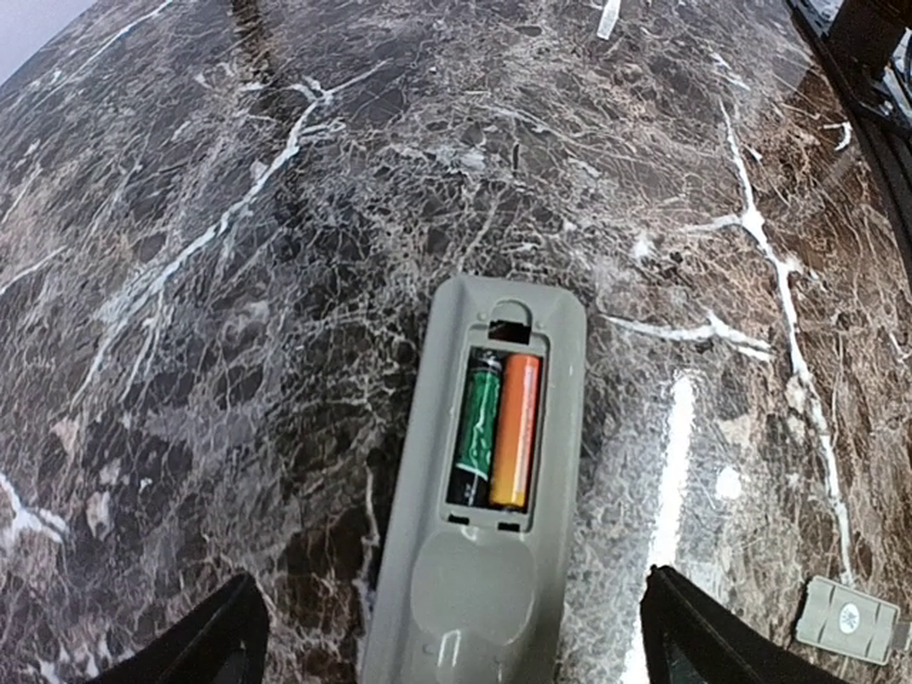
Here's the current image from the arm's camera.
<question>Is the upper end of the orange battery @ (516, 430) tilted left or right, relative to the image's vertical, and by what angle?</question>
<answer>right by 6 deg</answer>
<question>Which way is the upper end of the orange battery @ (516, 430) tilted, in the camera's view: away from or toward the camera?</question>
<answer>away from the camera</answer>
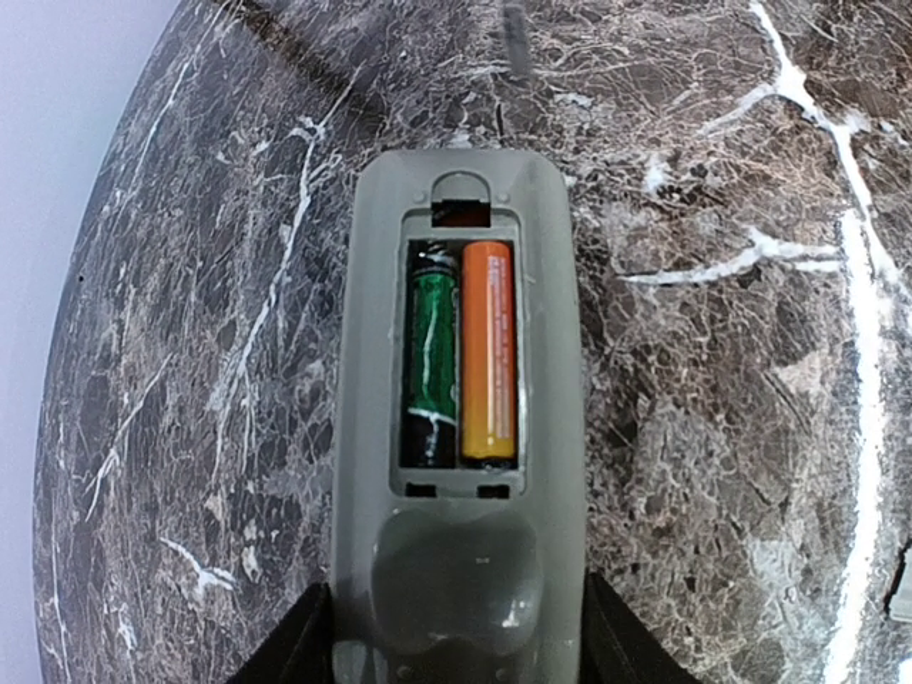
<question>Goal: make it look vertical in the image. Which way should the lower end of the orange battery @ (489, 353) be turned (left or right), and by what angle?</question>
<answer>0 deg</answer>
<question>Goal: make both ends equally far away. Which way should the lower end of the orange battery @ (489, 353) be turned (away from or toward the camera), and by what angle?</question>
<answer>turn it away from the camera by 15 deg</answer>
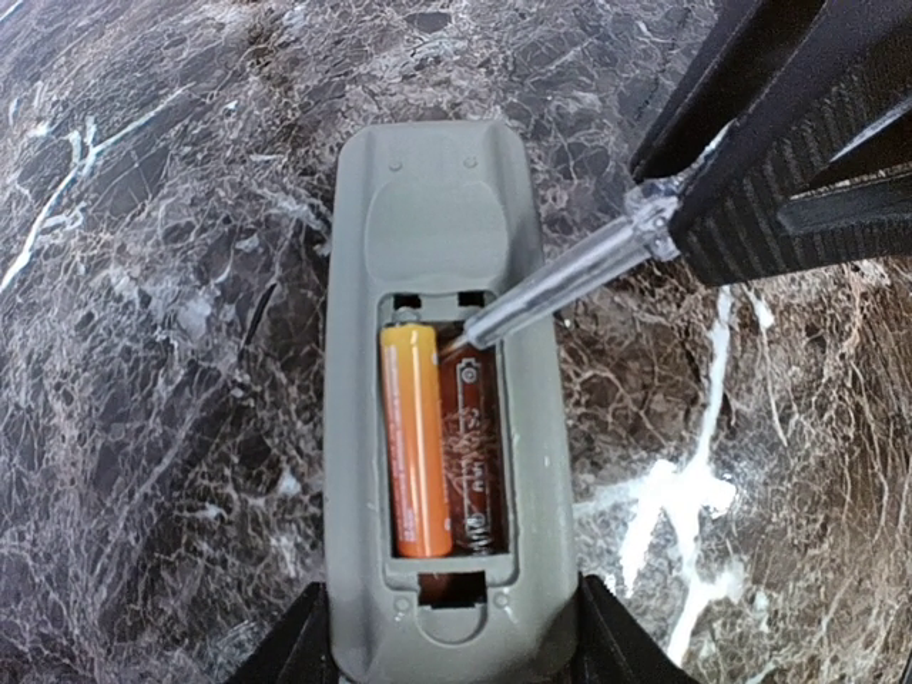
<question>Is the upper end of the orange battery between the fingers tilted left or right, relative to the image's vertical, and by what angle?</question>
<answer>left by 5 deg</answer>
